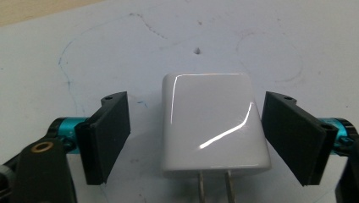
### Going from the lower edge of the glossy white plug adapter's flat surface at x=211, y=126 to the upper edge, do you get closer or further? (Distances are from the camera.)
further

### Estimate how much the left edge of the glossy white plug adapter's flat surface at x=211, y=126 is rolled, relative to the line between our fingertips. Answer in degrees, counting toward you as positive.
0

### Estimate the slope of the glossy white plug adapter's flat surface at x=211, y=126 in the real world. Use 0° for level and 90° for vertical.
1°

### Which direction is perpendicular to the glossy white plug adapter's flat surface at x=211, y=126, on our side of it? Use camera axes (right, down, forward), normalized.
(0.00, -0.49, -0.87)

